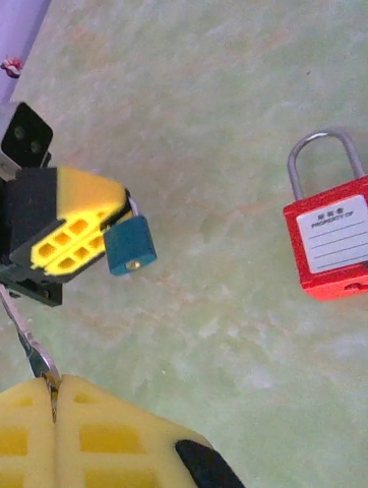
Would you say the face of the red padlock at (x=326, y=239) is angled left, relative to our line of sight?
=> yes
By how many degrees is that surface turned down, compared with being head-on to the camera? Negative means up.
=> -21
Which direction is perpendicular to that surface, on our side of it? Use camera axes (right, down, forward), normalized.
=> (-0.58, -0.33, -0.74)
